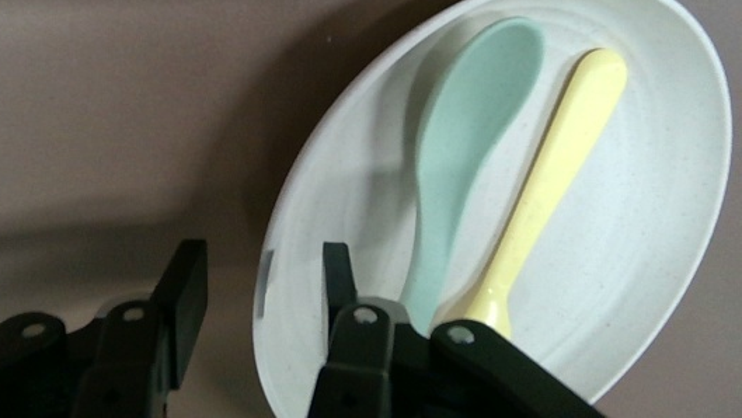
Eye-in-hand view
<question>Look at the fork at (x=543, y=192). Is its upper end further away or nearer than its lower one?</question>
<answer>Nearer.</answer>
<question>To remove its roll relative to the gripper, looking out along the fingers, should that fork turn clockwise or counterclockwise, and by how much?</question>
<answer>Turn it counterclockwise by 24 degrees.</answer>
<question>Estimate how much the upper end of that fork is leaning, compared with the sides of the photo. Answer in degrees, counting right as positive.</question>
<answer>28</answer>
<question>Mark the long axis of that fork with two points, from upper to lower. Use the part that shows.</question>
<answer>(x=616, y=52) and (x=470, y=329)</answer>
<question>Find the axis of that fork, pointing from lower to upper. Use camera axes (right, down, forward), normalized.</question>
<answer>x=0.42, y=-0.86, z=-0.29</answer>
